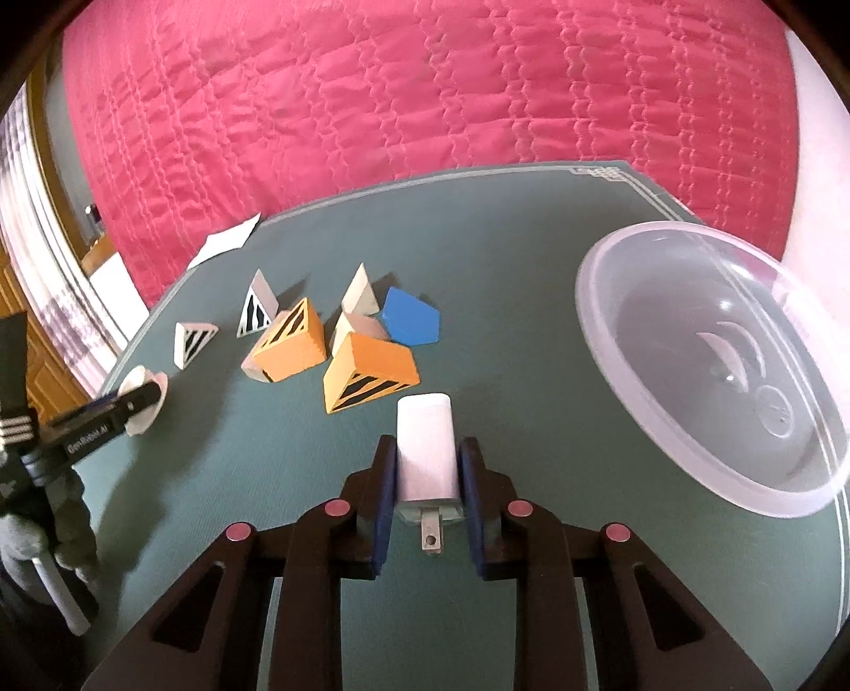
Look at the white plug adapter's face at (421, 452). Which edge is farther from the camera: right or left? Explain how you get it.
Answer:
Normal (right, down, forward): [-0.14, -0.66, -0.74]
Result: Left
